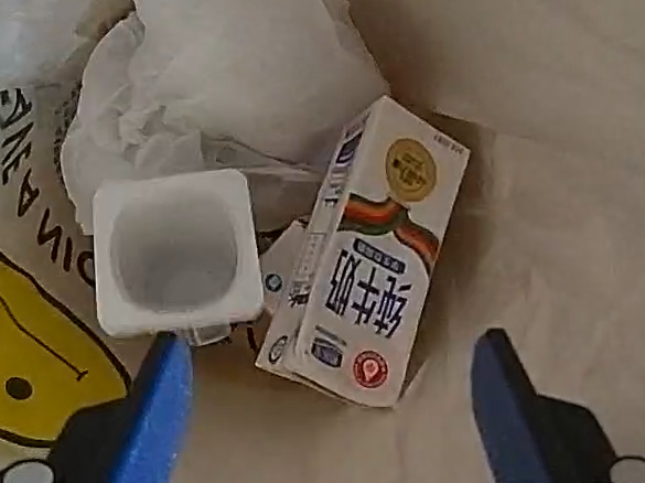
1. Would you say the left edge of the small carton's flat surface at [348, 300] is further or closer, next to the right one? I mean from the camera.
closer
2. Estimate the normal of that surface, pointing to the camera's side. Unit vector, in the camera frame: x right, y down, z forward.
(0.32, -0.20, -0.93)
